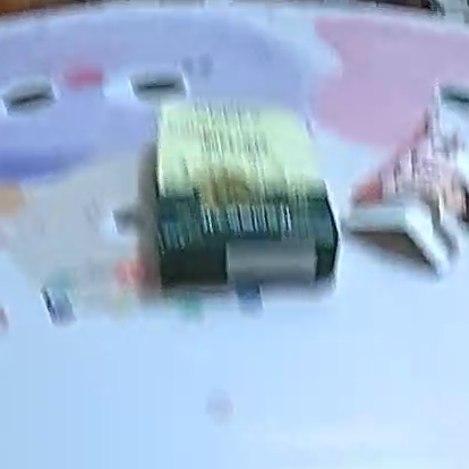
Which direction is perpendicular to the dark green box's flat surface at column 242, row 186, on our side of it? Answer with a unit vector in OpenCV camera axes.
(0.05, -0.78, -0.62)

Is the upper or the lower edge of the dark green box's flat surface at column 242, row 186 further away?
upper

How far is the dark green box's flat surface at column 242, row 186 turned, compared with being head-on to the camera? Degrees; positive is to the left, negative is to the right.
-6

